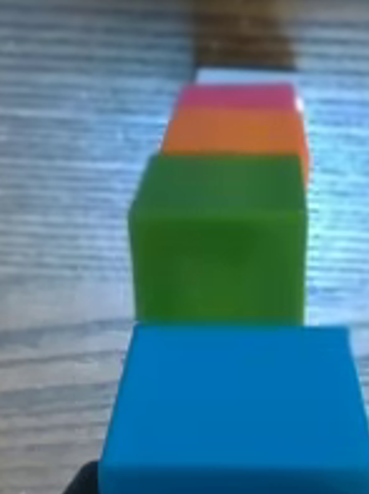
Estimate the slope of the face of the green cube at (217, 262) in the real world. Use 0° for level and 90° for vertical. 7 degrees.
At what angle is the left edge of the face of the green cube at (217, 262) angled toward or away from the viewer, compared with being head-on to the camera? Away from the viewer by 6 degrees.
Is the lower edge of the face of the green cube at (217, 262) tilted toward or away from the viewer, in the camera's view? Away from the viewer.
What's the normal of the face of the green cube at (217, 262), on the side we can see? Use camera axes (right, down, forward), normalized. x=-0.14, y=0.30, z=-0.94
